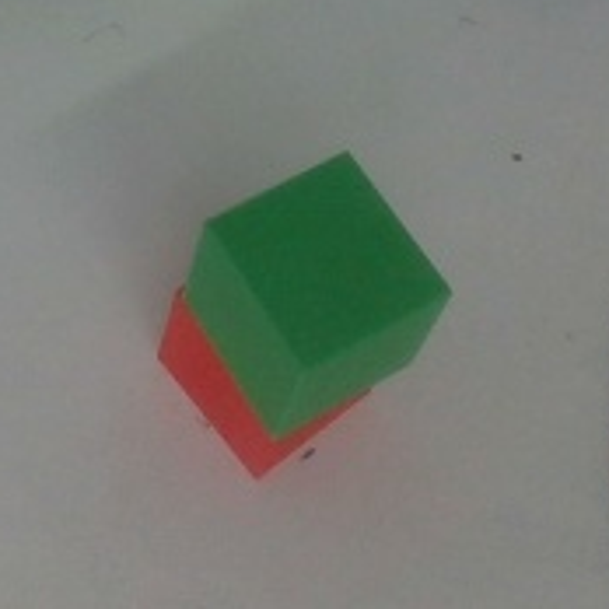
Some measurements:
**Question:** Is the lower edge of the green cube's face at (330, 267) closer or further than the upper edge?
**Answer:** Closer.

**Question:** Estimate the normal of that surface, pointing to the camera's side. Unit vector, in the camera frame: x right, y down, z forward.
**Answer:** (0.11, -0.36, -0.93)

